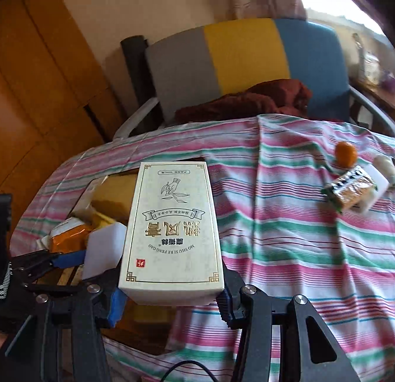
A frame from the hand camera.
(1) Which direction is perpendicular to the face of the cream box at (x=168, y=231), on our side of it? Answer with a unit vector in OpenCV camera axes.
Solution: (0.10, -0.67, -0.74)
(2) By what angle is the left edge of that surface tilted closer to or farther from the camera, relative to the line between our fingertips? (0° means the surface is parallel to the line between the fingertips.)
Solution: farther by 1°
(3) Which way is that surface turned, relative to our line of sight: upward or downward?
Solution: up
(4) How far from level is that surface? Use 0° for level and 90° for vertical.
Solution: 20°
